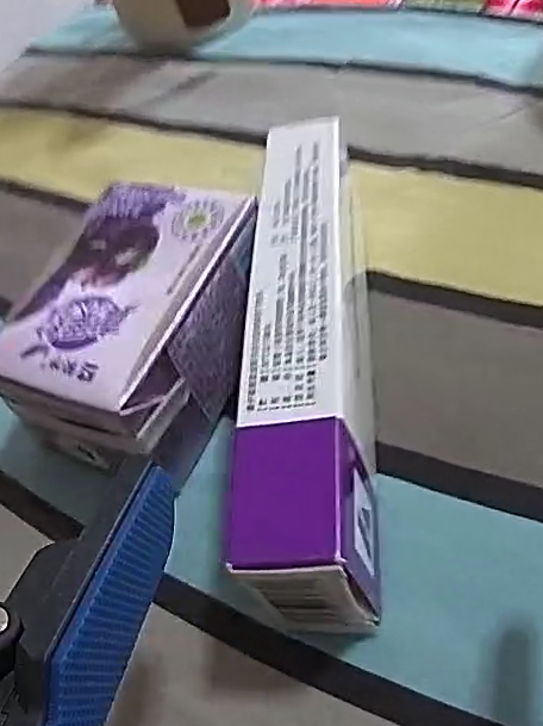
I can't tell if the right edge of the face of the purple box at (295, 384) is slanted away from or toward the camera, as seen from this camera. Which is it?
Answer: toward
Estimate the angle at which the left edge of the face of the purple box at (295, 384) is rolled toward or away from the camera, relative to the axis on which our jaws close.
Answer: 10 deg away
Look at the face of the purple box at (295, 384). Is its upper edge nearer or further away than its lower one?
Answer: further away
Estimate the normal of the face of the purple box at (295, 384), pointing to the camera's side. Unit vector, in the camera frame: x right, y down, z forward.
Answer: x=-0.27, y=-0.61, z=-0.75
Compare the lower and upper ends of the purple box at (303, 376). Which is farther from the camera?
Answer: upper
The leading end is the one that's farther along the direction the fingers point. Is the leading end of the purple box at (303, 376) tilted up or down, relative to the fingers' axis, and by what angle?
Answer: 32 deg up
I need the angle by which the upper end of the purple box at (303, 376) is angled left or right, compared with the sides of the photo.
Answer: 1 deg right
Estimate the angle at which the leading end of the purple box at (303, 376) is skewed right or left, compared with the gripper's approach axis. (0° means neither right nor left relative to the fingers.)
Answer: 3 deg left
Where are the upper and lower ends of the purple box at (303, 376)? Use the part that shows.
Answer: (309, 119) and (302, 632)
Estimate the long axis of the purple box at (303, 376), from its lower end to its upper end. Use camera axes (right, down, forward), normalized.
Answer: x=0.04, y=-0.79, z=0.61
